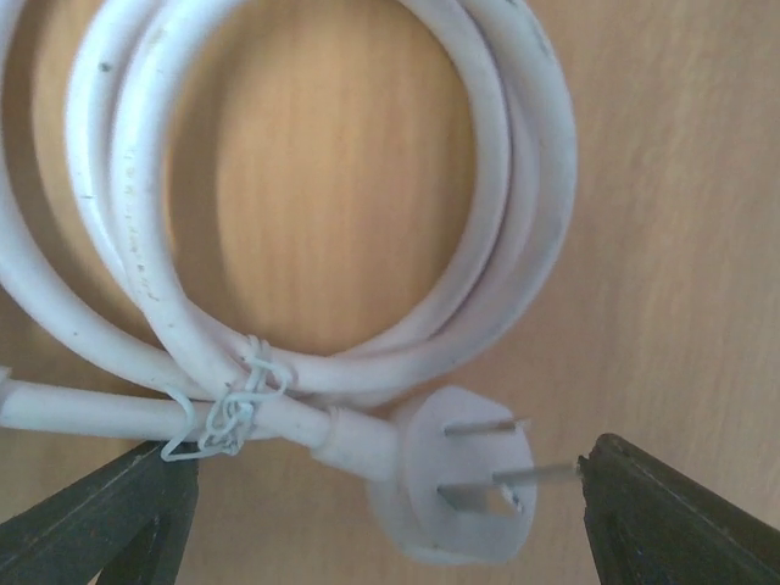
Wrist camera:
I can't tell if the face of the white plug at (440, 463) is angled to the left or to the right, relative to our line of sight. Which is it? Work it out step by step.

Normal (right, down, forward): [0.55, -0.41, -0.73]
Result: Right.

